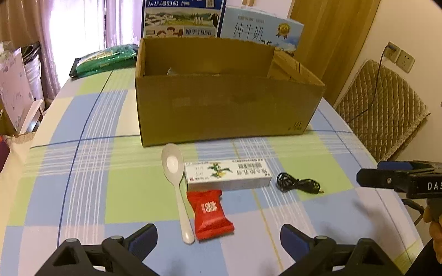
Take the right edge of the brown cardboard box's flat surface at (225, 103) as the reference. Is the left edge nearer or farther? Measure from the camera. Nearer.
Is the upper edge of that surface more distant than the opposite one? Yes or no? No.
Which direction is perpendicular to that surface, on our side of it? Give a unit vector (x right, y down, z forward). (0.28, 0.69, -0.67)
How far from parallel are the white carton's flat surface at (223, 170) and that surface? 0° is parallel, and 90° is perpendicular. 88 degrees.
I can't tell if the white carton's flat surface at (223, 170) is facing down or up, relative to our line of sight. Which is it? Up.
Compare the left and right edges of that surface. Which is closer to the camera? The left edge.
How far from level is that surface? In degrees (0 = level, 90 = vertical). 0 degrees.
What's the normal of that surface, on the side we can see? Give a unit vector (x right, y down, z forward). (0.17, -0.75, -0.64)
